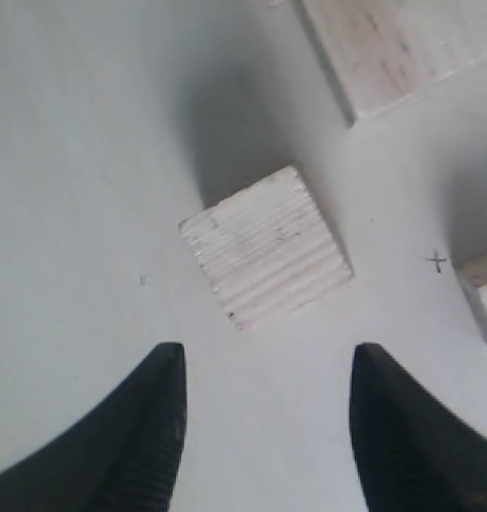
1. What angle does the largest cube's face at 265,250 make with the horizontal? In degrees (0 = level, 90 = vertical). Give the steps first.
Normal (right, down, forward): x=-0.17, y=0.14, z=-0.98
Up: x=-0.16, y=0.19, z=-0.97
Result: 3 deg.
